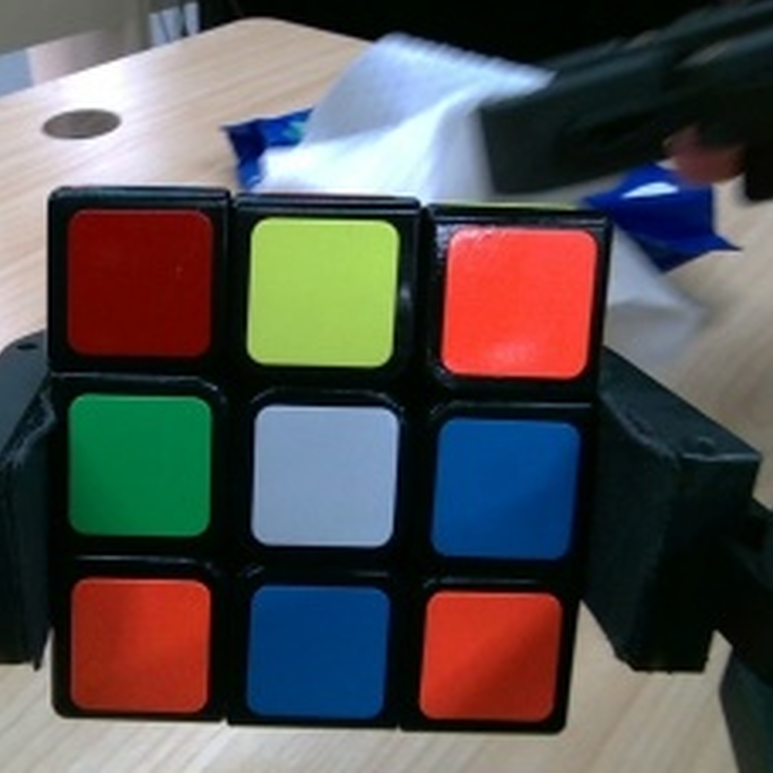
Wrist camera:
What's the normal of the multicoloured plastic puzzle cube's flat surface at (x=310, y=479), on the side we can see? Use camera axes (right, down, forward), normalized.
x=0.17, y=0.16, z=-0.97
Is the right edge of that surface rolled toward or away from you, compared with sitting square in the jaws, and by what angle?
Toward by 2°.
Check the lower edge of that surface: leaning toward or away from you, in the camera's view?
Away.
